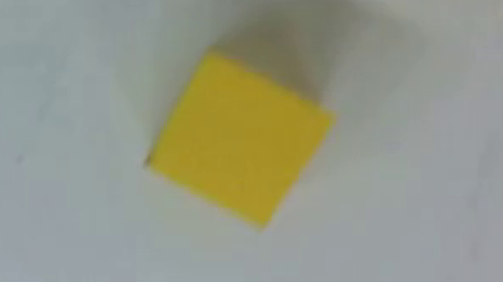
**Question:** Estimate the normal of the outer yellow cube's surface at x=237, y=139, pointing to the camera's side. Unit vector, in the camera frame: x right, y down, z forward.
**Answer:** x=0.05, y=0.11, z=-0.99

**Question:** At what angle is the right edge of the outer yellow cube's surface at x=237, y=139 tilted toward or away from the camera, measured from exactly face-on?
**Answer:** 2 degrees away from the camera.

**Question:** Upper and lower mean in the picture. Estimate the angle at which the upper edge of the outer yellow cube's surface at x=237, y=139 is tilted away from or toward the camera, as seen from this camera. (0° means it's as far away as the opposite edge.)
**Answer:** 6 degrees toward the camera.

